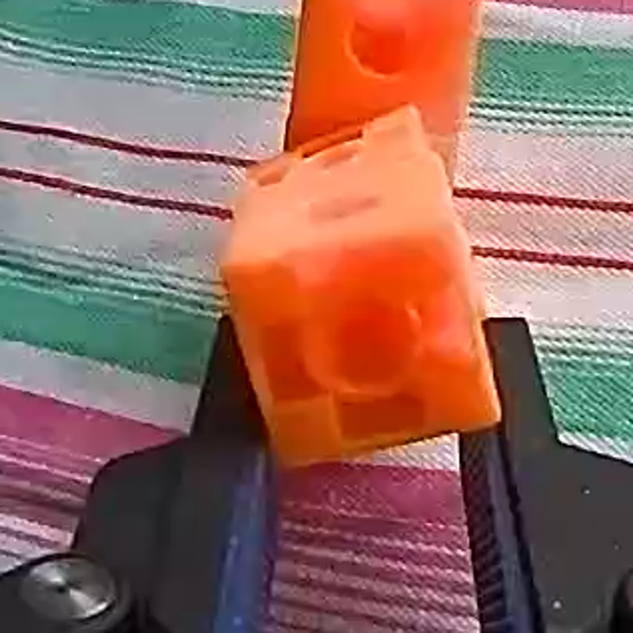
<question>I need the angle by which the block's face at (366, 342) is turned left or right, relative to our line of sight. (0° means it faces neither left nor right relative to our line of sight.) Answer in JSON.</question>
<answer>{"direction": "left", "degrees": 2}</answer>
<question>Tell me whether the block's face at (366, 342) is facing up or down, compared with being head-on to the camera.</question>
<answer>Down</answer>
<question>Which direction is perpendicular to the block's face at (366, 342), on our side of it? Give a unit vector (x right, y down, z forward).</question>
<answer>[-0.07, 0.22, -0.97]</answer>
